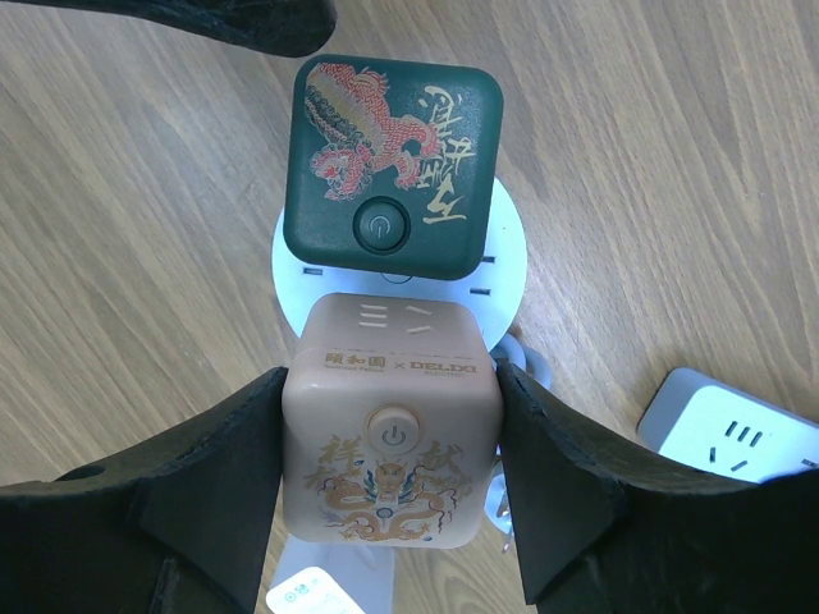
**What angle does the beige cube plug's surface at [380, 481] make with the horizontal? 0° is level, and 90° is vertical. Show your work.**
Normal (right, down, forward): (0.03, 0.32, -0.95)
Up: (-0.02, 0.26, -0.97)
Result: 4 degrees

